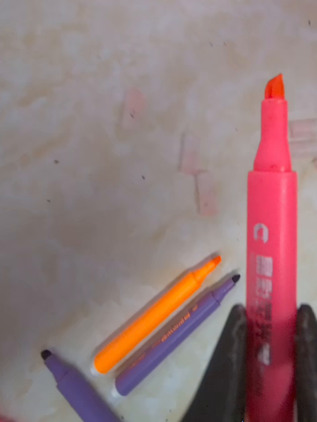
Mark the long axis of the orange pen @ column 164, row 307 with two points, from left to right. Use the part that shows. column 95, row 369 and column 220, row 257
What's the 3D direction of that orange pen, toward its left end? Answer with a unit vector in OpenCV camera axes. [-0.78, 0.61, 0.14]
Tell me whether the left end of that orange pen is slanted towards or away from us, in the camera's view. Away
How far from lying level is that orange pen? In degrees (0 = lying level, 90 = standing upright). 0 degrees
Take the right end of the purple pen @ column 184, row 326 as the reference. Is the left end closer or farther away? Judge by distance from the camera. Farther away
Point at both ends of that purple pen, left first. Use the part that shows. column 116, row 391 and column 238, row 274
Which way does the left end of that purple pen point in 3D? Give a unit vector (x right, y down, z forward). [-0.78, 0.62, 0.12]
